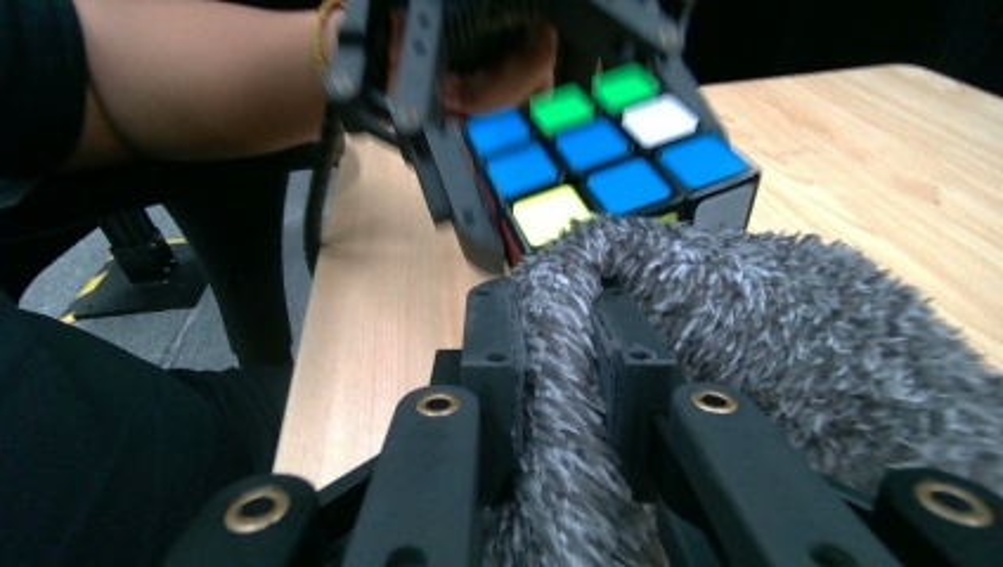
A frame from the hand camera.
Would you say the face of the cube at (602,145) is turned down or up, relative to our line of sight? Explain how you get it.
Normal (right, down, forward): [-0.11, -0.56, -0.82]
Result: Up
